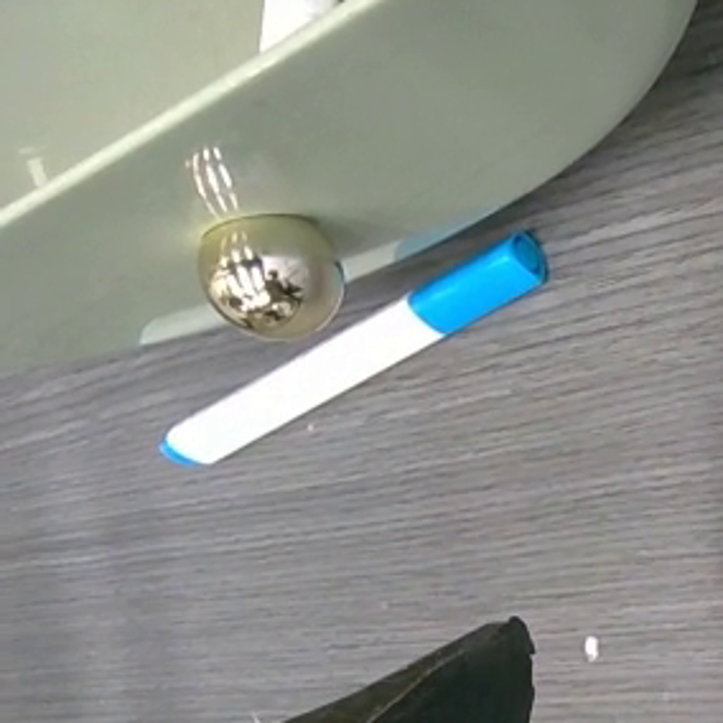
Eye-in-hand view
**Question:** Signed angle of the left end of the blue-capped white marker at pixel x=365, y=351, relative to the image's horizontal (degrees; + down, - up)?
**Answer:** 29

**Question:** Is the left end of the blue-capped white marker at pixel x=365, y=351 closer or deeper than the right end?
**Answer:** Deeper.

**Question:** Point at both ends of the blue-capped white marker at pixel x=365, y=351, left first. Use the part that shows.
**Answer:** x=168, y=459 and x=544, y=253

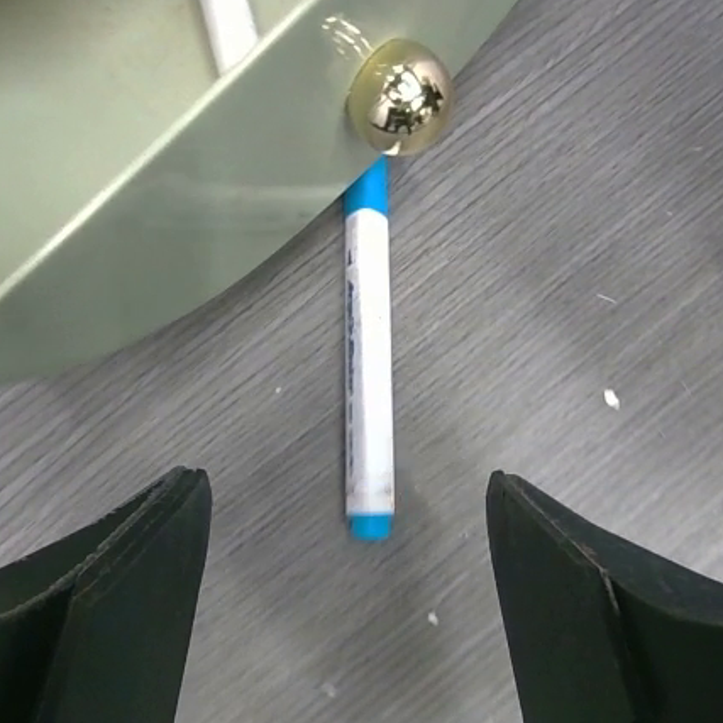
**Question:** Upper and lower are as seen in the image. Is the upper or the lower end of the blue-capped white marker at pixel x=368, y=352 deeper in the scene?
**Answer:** Upper.

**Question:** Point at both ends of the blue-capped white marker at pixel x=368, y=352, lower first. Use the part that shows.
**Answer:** x=369, y=540 and x=367, y=156

